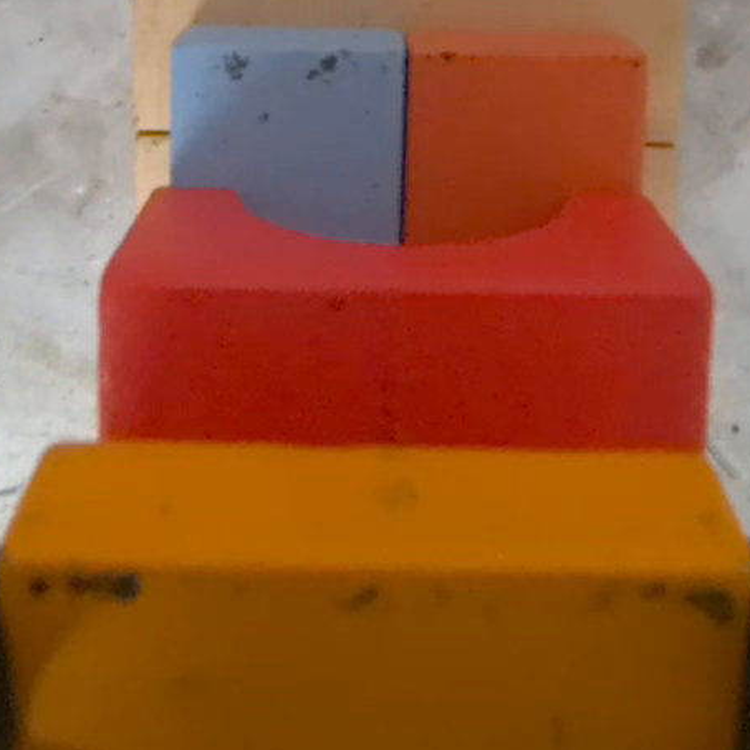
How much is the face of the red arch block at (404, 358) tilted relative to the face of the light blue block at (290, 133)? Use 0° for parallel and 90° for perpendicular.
1 degree

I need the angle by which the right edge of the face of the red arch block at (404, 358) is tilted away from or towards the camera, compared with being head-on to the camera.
2 degrees away

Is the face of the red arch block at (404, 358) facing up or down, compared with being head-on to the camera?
Down

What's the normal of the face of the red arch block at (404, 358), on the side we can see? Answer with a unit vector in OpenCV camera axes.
[0.01, 0.40, -0.92]

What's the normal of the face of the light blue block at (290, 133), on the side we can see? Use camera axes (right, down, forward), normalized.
[-0.02, 0.39, -0.92]

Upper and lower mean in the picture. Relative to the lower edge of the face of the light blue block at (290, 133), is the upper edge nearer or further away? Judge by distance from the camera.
Nearer

